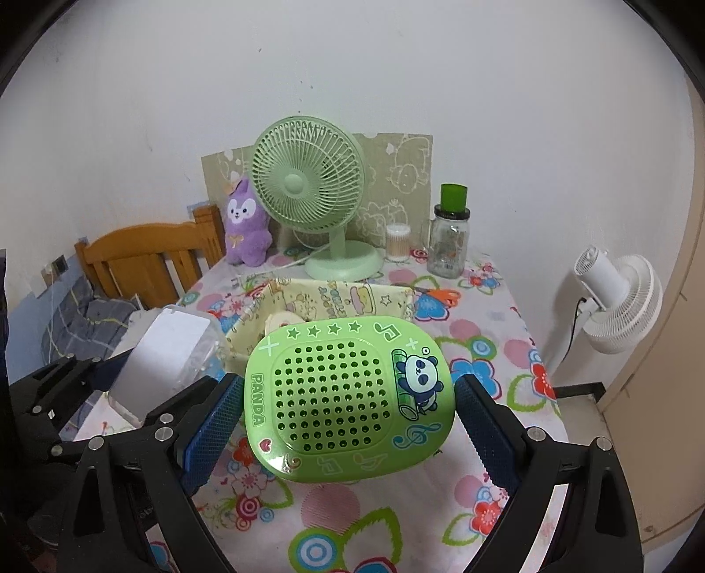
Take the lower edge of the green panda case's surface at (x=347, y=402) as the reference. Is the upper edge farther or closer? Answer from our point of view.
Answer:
farther
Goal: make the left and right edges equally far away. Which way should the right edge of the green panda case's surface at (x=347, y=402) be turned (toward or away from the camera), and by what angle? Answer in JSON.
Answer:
{"turn": "toward", "degrees": 1}
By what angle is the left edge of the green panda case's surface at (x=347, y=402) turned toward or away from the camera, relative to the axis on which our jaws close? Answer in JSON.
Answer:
{"direction": "toward", "degrees": 2}
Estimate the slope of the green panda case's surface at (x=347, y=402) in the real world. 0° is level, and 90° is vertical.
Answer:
20 degrees
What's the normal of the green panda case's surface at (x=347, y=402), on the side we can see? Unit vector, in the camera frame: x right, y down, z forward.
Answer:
[0.04, -0.62, -0.78]
